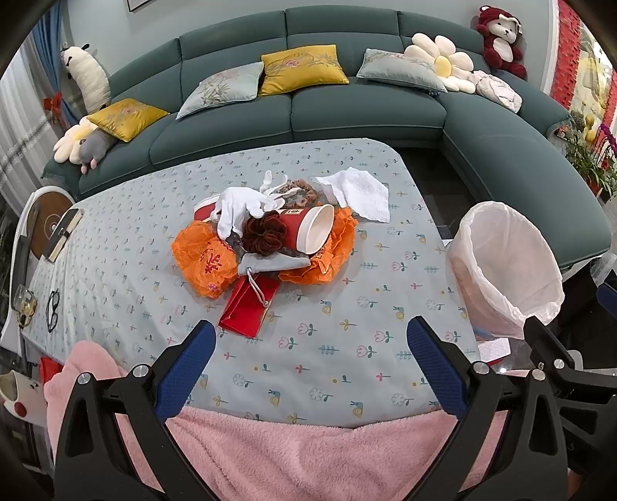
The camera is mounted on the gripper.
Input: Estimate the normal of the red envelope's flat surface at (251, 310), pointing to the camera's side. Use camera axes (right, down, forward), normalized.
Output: (0.03, -0.55, -0.83)
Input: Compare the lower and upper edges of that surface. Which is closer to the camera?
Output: lower
